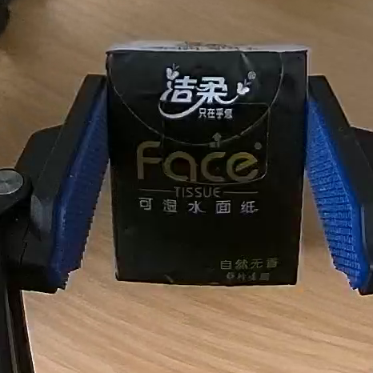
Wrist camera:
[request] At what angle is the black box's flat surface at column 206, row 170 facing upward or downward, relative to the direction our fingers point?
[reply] up by 27°
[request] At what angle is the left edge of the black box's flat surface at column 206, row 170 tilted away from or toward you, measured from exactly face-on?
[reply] away by 2°
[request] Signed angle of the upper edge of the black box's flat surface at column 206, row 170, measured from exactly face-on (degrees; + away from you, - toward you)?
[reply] -12
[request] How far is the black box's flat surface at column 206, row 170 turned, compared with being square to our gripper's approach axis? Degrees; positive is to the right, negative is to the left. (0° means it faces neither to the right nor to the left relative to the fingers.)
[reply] -4
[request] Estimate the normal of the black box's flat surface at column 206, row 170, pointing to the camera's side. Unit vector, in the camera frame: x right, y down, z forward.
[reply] (-0.08, 0.24, -0.97)
